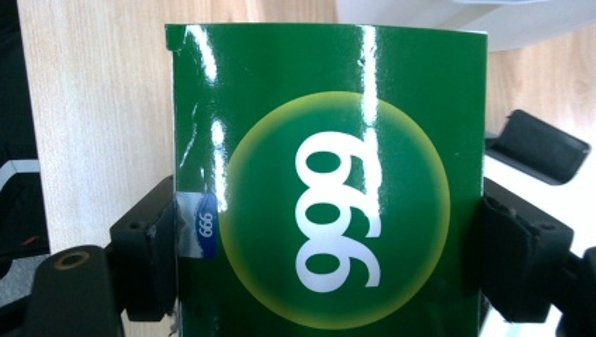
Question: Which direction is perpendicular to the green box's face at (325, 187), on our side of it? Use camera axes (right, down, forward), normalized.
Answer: (0.05, 0.11, -0.99)

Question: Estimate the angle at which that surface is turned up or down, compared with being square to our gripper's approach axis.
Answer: 12° up.

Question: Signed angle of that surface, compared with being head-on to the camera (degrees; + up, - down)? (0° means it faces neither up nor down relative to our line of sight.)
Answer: -10

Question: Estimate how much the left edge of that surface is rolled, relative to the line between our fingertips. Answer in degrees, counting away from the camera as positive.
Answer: -2

